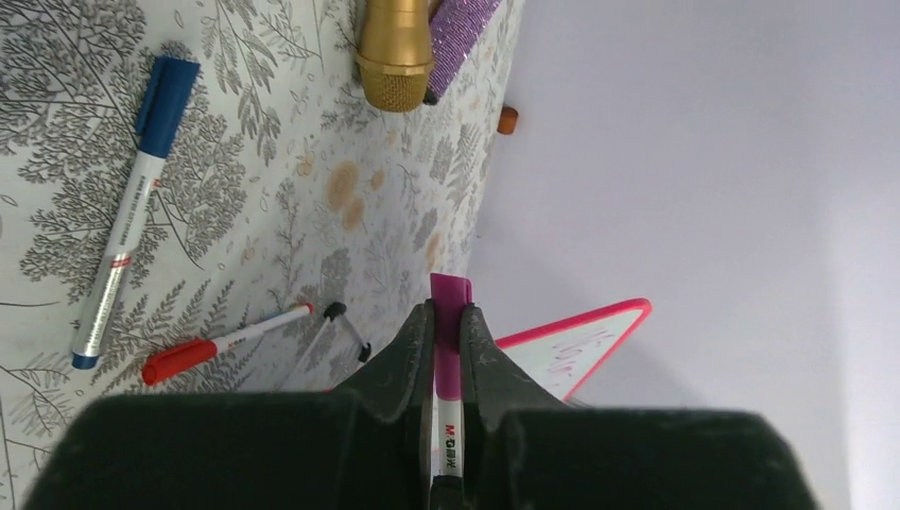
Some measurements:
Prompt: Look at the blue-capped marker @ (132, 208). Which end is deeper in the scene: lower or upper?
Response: the lower end

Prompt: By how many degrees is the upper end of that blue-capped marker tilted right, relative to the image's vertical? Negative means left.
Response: 18

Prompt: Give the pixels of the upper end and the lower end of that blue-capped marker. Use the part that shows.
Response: (181, 56) and (80, 369)

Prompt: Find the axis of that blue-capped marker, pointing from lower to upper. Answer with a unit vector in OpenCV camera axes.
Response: x=0.40, y=-0.91, z=-0.13

